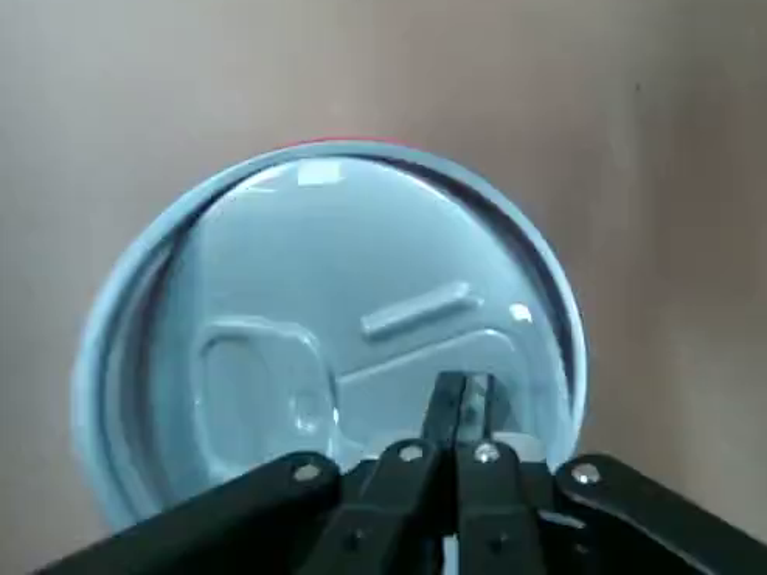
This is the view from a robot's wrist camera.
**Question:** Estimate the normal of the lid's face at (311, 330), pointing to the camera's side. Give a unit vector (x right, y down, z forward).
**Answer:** [-0.17, 0.21, -0.96]

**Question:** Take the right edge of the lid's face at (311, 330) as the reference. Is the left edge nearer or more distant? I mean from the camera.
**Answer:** More distant.

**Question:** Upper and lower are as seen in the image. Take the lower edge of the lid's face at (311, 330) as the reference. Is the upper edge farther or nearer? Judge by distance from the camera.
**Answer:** Nearer.

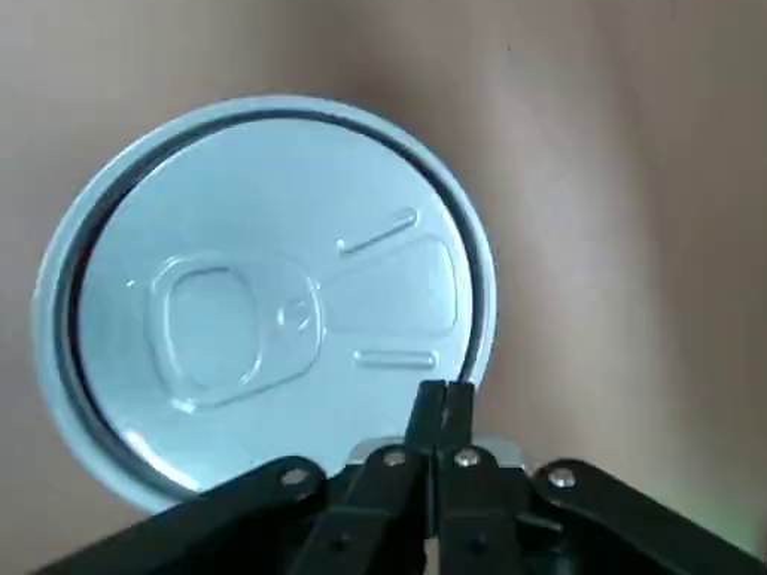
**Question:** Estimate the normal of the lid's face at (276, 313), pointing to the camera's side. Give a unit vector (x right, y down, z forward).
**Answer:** [0.25, 0.07, -0.97]

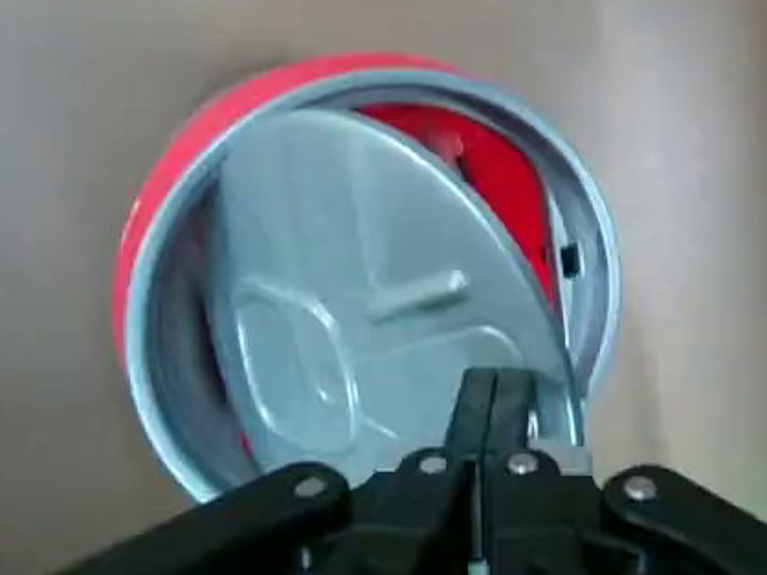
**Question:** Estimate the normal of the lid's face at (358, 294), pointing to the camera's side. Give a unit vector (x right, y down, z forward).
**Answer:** [-0.59, 0.28, -0.76]

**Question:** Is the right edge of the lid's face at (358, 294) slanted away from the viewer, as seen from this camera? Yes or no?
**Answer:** No.

